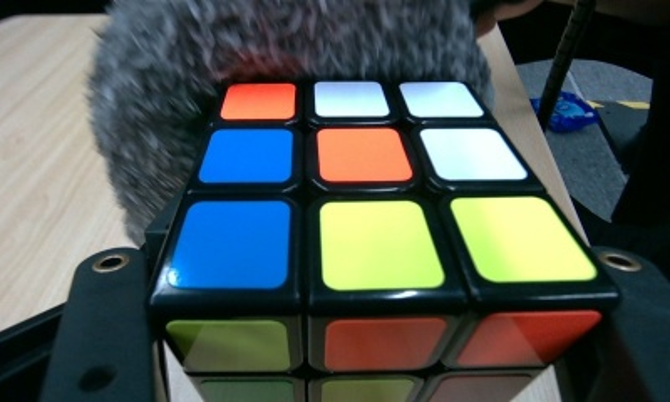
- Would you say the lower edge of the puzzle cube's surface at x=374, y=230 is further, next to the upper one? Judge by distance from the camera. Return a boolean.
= false
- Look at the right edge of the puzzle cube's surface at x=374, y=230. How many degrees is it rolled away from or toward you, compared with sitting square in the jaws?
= 1° toward me
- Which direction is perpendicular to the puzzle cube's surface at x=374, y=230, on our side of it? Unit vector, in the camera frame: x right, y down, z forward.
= (0.03, -0.66, -0.75)
